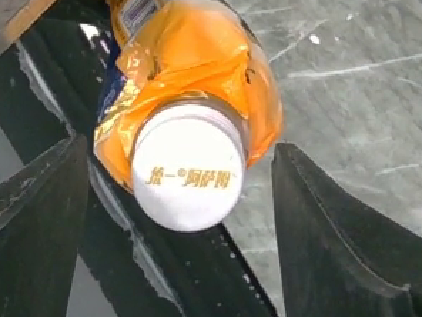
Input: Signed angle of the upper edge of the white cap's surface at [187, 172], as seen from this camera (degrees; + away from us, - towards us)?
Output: -13
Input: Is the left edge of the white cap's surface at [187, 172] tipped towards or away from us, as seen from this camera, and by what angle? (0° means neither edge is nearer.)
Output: away from us by 4 degrees
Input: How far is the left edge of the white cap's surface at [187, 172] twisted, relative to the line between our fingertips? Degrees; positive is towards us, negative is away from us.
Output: -2
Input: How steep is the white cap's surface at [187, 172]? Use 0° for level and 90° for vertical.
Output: 12 degrees
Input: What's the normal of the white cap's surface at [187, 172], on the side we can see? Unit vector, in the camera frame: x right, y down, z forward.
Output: (-0.03, 0.21, -0.98)
